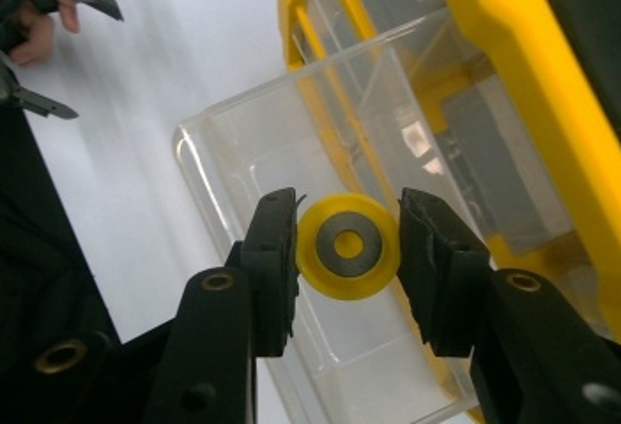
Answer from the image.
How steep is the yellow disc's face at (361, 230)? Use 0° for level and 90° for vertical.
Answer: 15 deg
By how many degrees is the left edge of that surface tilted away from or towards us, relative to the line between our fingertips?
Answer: 4 deg away from us
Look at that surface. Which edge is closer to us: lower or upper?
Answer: the lower edge
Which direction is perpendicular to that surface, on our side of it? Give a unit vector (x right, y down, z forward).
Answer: (-0.09, -0.28, -0.96)
